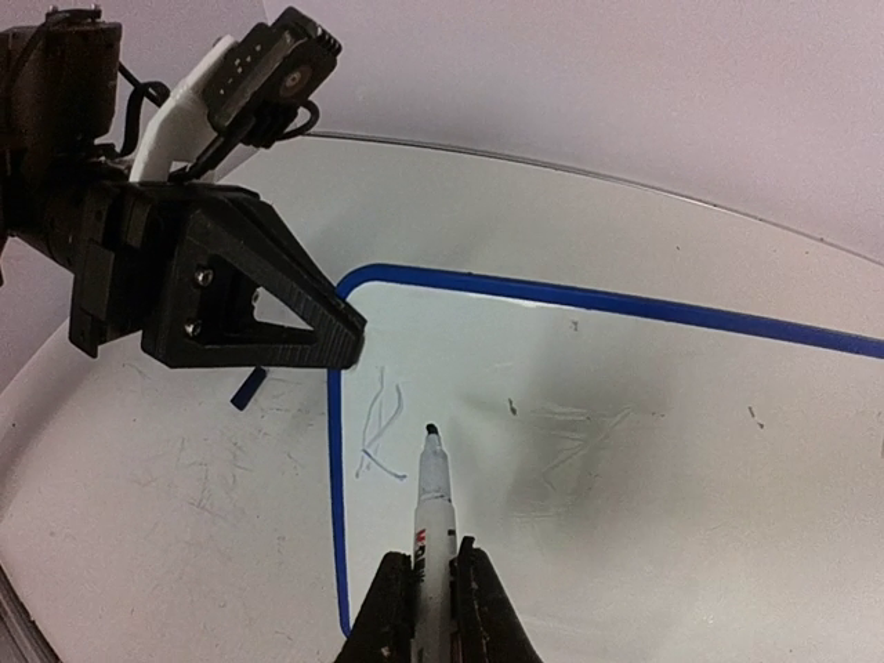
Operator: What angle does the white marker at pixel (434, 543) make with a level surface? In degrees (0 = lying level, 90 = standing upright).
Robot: 29°
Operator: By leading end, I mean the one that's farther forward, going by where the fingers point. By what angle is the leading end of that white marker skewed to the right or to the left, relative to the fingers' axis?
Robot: right by 1°
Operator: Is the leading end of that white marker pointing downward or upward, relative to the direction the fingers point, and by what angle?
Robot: down by 7°
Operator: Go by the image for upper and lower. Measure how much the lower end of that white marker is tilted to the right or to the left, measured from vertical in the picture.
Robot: left by 1°
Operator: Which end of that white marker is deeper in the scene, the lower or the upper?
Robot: upper
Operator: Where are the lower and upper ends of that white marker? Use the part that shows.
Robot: (433, 662) and (435, 424)
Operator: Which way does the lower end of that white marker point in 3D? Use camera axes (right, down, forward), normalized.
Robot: (0.01, 0.33, -0.94)
